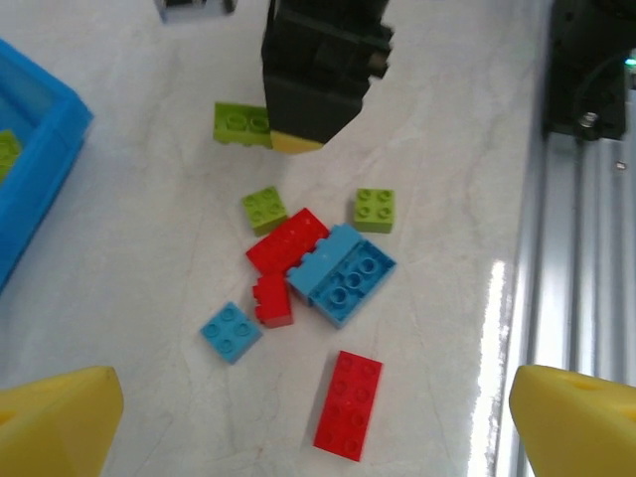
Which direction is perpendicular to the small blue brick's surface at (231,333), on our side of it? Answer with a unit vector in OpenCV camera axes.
[-0.07, -0.43, -0.90]
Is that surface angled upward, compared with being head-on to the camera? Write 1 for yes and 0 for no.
1
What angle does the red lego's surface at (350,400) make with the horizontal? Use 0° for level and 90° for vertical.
2°.
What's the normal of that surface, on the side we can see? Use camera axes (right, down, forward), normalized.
[-0.07, -0.45, -0.89]
